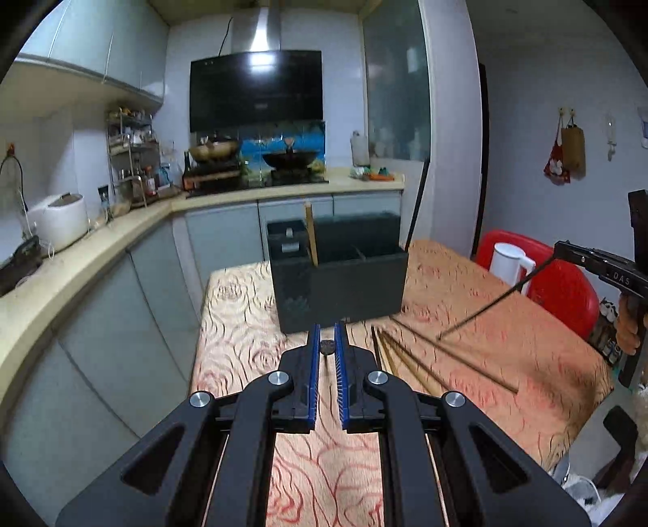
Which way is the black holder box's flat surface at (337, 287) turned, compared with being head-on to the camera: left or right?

Right.

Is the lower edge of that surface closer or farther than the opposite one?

Farther.

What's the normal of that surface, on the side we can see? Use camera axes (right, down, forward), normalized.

x=0.23, y=0.42, z=-0.88

